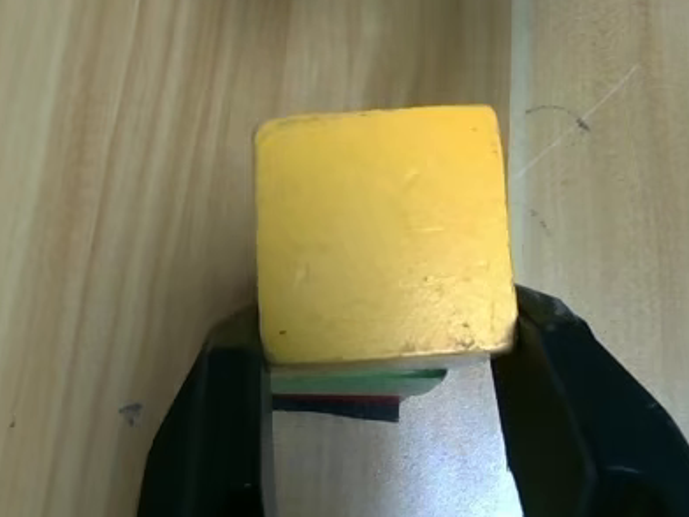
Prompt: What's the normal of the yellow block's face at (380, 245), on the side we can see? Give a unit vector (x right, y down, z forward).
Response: [0.03, -0.23, -0.97]

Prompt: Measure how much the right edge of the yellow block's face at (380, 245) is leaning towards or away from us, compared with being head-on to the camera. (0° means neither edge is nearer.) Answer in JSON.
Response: {"direction": "away", "degrees": 5}

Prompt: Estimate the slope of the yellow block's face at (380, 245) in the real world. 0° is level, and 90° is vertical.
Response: 5 deg.

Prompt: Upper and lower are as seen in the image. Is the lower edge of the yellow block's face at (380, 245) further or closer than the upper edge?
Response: Closer.

